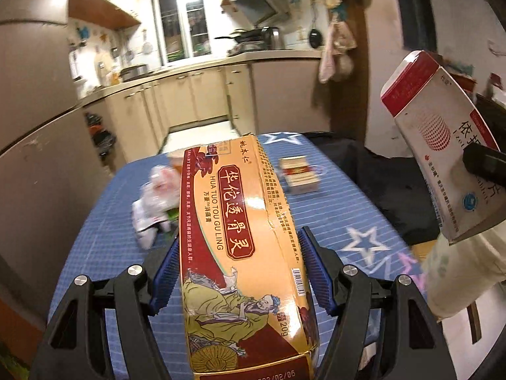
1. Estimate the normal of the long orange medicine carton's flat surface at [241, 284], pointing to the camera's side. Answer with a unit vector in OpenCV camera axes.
x=0.05, y=-0.63, z=-0.78
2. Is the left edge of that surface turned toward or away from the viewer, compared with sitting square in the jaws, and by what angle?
0°
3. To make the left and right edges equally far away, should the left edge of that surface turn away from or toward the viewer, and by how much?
0°
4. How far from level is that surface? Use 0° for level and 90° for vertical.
16°
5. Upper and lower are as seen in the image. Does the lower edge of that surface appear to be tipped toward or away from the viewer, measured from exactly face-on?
toward
